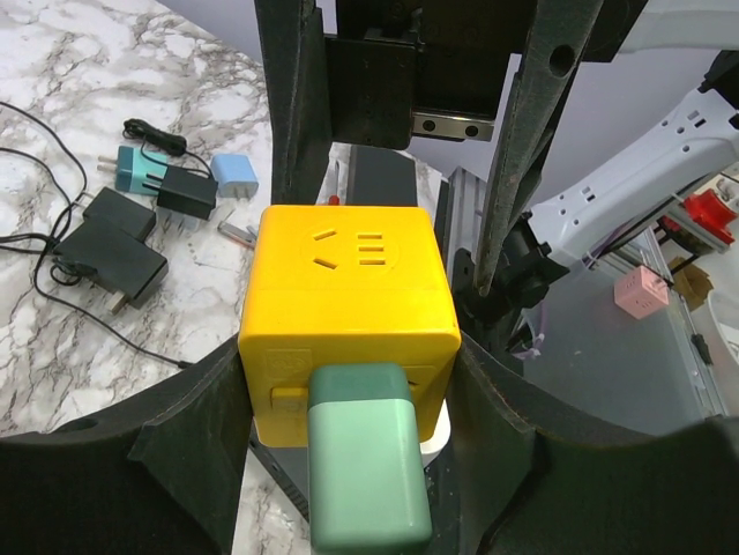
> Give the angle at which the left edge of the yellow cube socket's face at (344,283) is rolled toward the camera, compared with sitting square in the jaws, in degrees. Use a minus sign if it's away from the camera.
4
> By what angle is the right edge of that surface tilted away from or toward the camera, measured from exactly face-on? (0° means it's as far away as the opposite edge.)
away by 2 degrees
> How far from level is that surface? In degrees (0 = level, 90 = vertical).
25 degrees
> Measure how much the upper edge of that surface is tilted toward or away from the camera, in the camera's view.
away by 45 degrees
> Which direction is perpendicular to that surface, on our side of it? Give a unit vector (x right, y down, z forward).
[0.06, -0.72, -0.69]
